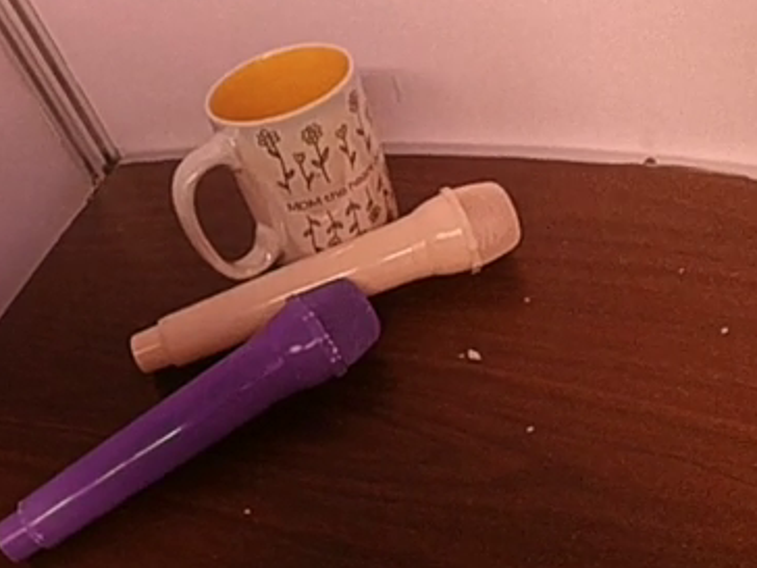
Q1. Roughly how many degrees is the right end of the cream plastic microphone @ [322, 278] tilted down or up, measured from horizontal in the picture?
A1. 20 degrees up

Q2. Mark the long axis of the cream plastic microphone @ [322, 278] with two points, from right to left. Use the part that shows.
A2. [514, 209] and [131, 351]

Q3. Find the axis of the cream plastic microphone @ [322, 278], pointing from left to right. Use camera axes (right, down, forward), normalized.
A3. x=0.94, y=-0.34, z=0.00

